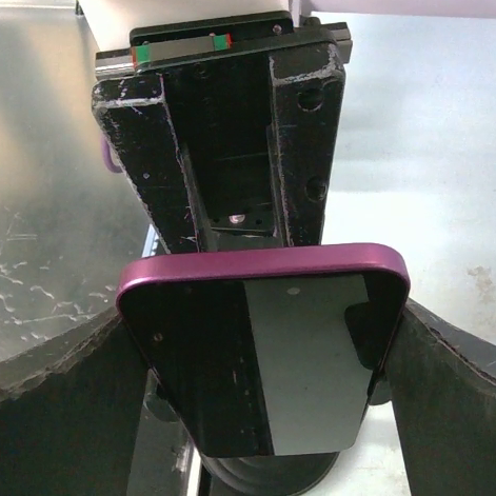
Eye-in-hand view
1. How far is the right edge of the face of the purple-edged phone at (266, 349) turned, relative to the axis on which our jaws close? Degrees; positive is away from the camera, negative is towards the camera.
2
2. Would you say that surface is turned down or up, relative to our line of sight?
down
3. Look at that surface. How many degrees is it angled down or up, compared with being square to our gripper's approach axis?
5 degrees up
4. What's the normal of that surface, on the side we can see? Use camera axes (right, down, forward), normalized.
(0.01, 0.72, -0.69)
